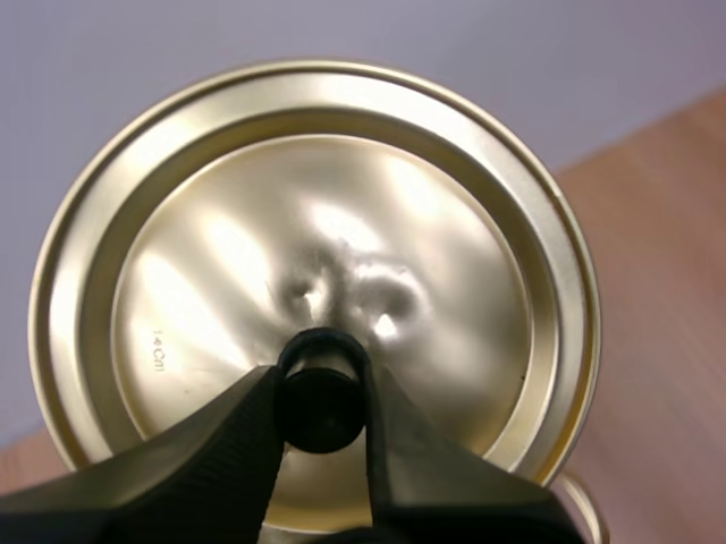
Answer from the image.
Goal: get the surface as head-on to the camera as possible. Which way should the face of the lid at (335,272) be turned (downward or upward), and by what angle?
0 degrees

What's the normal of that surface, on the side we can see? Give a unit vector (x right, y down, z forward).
(0.02, 0.00, -1.00)

